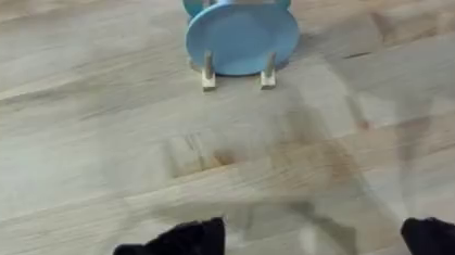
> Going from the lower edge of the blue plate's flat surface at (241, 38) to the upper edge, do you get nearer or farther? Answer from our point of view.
nearer
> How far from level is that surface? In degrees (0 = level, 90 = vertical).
79°
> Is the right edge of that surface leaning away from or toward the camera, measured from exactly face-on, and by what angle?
away from the camera by 5°
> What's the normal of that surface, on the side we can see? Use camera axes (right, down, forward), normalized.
x=0.04, y=0.90, z=-0.44
